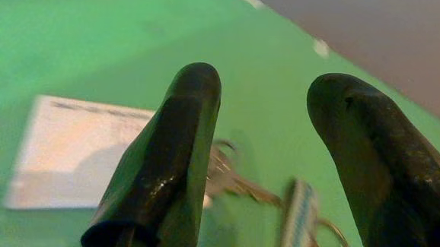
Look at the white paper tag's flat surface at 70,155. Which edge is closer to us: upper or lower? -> The lower edge.
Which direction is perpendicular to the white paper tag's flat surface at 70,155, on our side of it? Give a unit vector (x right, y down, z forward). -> x=0.41, y=-0.62, z=-0.67
